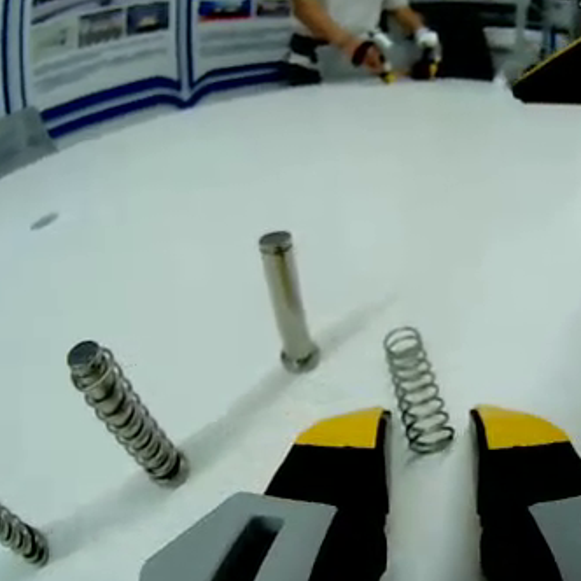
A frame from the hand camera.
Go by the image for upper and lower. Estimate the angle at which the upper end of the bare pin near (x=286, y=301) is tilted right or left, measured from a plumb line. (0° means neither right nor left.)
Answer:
1° left
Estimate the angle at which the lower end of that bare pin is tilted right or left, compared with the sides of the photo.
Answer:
13° right
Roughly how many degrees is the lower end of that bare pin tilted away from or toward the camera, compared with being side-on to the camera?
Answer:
39° away from the camera
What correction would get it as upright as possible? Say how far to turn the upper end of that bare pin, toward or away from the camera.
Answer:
turn it 1° away from the camera
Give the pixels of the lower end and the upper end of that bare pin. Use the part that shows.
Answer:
(x=304, y=370) and (x=272, y=232)
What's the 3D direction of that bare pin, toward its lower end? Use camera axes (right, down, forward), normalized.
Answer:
[0.16, 0.79, 0.59]
